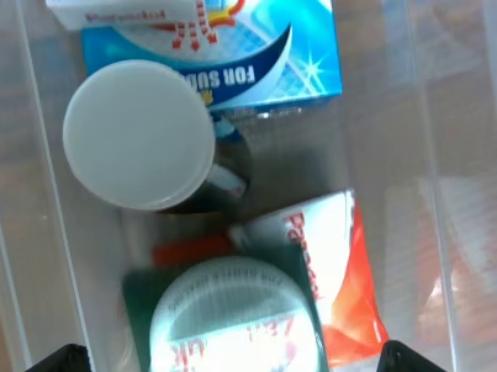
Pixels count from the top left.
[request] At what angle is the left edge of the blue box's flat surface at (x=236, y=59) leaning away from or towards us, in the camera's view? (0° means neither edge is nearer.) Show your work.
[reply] Normal (right, down, forward): x=0.07, y=-0.06, z=-1.00
Result: 3 degrees towards.
